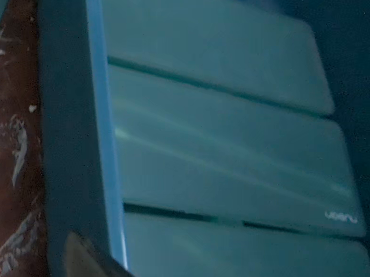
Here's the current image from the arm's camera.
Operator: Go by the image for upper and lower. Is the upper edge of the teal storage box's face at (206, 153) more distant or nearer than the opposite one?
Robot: More distant.
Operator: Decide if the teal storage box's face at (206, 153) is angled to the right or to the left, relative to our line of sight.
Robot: To the right.
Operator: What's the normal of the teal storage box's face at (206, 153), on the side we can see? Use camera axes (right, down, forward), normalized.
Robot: x=0.79, y=-0.14, z=-0.60
